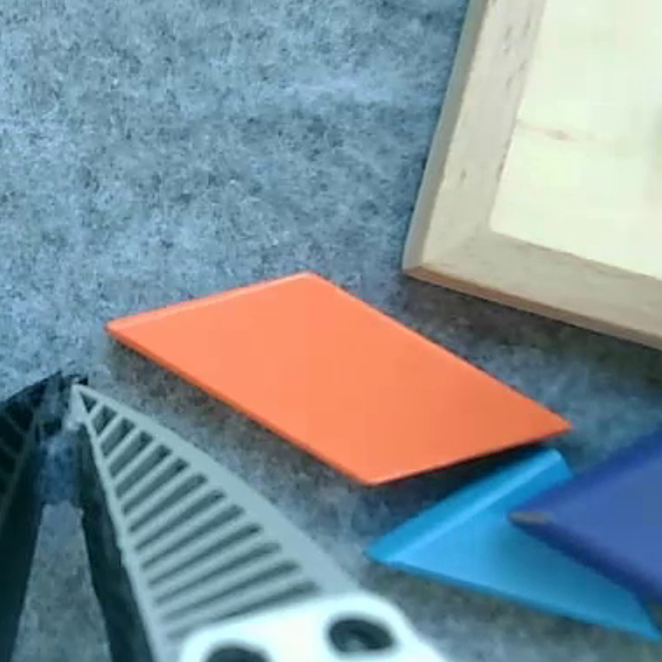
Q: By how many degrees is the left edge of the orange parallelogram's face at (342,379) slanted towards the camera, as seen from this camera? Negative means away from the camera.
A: 17
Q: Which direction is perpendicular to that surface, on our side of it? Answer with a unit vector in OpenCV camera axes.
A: x=0.28, y=-0.02, z=-0.96
